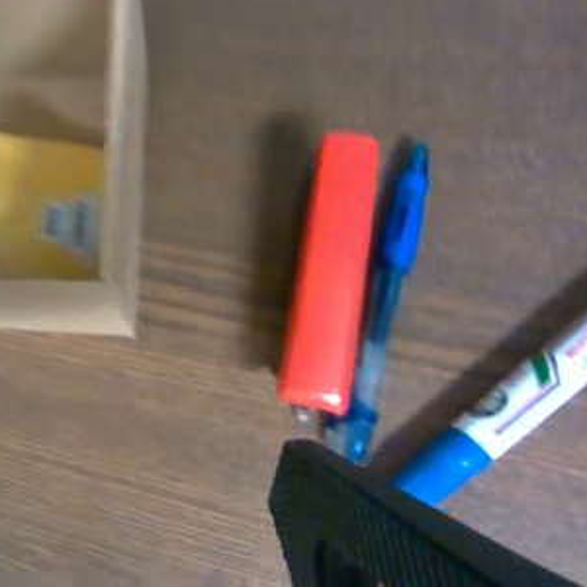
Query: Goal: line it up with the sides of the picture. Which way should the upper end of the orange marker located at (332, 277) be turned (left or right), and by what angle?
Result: Turn it left by 8 degrees.
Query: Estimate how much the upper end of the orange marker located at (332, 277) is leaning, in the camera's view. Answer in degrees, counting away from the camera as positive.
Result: 7
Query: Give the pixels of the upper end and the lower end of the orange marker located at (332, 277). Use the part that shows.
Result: (352, 132) and (310, 421)
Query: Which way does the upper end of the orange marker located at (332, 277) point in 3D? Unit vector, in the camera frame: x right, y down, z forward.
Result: [0.15, -0.98, 0.09]
